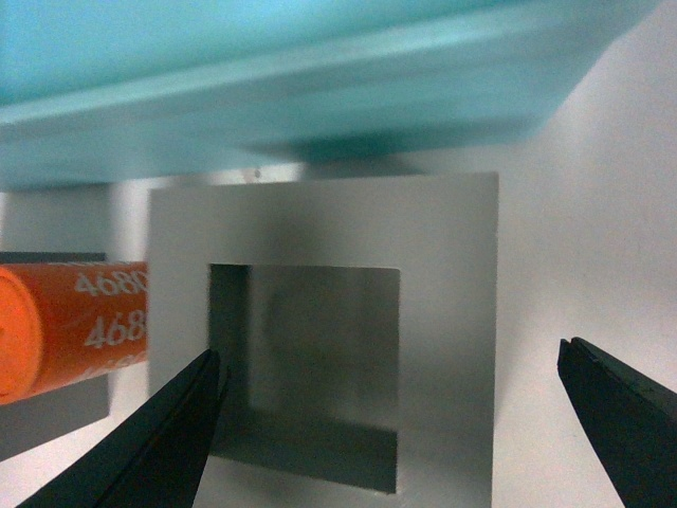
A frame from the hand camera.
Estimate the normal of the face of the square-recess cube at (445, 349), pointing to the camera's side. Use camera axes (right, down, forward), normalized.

x=-0.32, y=-0.06, z=-0.95

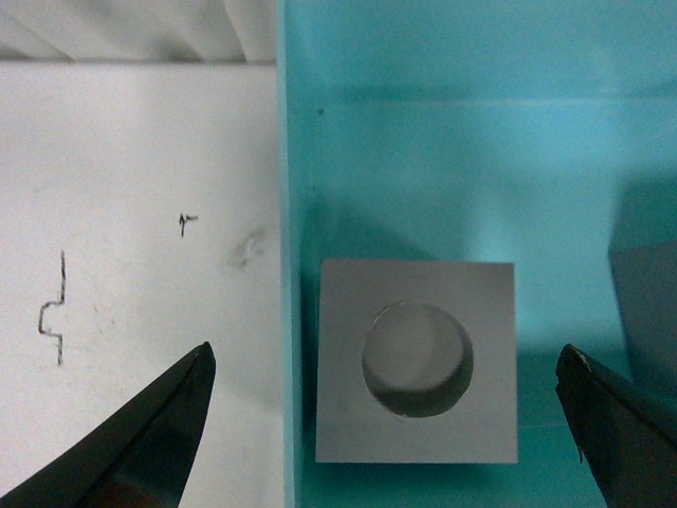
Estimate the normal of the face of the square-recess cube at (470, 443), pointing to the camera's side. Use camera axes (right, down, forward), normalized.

x=0.03, y=-0.14, z=-0.99

